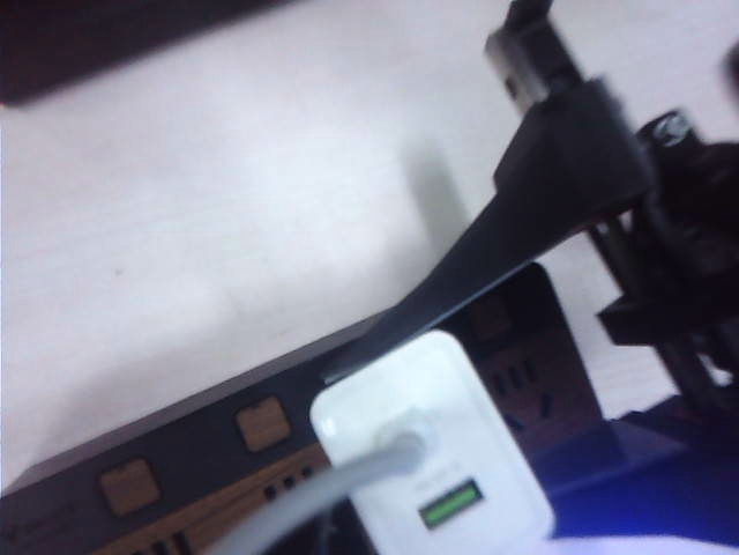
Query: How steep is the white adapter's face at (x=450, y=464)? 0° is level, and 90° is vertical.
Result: 11 deg
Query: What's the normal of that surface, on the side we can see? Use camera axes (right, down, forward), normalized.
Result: (0.05, -0.11, -0.99)
